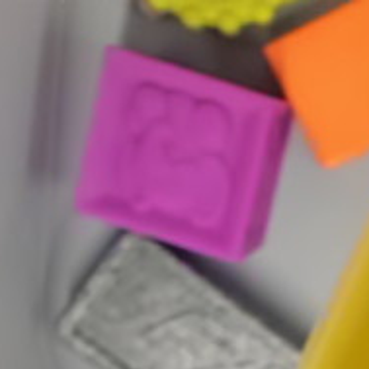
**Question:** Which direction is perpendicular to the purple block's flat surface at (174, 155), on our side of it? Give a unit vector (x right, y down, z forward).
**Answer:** x=-0.24, y=0.00, z=-0.97

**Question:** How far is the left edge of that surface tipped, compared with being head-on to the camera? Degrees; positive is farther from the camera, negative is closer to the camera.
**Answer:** 14

